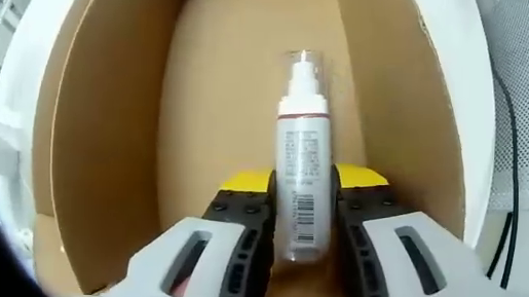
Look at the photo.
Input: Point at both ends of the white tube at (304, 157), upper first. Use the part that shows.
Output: (305, 50) and (302, 262)
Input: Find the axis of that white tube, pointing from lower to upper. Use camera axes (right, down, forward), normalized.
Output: [0.08, -0.97, 0.21]
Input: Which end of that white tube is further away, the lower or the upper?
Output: Upper.
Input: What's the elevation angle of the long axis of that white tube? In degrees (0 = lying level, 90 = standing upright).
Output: 9 degrees.
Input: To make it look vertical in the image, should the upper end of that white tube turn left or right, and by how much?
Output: Turn it left by 1 degree.
